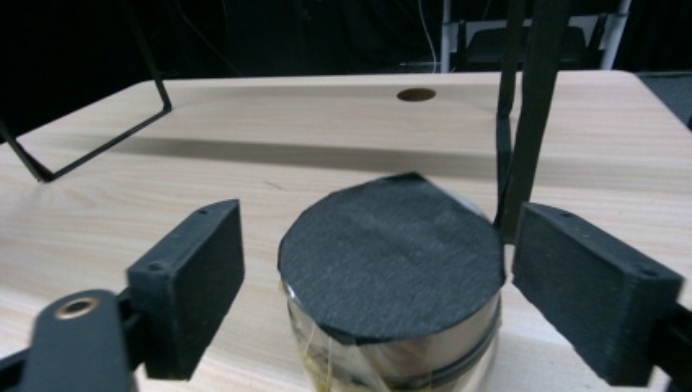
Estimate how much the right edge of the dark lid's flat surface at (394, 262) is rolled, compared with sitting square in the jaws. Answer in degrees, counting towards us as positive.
7
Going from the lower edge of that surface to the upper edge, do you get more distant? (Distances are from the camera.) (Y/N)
Y
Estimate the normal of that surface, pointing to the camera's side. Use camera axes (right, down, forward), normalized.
[-0.11, -0.79, -0.60]
